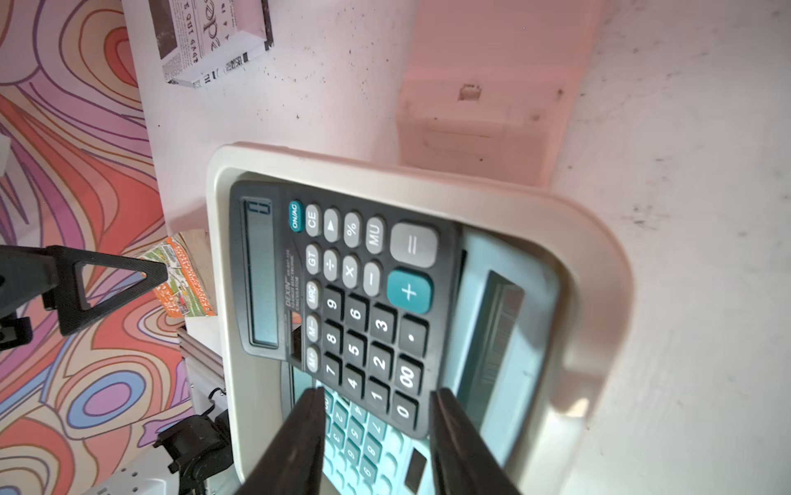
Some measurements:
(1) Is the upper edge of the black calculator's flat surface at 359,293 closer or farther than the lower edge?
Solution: Closer
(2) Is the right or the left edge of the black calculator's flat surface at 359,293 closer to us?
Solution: The right edge
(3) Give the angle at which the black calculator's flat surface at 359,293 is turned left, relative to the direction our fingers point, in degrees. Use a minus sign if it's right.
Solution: 32
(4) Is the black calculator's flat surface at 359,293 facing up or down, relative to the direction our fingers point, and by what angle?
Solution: 12° up
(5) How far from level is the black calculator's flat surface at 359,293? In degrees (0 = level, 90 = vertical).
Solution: 1°
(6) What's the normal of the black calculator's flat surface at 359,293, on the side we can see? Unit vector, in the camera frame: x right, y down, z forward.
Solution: (-0.49, 0.21, -0.85)
